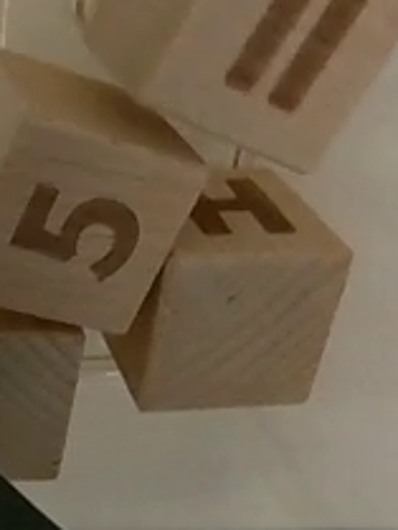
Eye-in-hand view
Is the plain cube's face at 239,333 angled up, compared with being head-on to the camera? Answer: No.
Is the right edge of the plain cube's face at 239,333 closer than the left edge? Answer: No.
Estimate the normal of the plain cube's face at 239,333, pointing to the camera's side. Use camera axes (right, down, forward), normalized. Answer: [0.38, 0.46, -0.80]
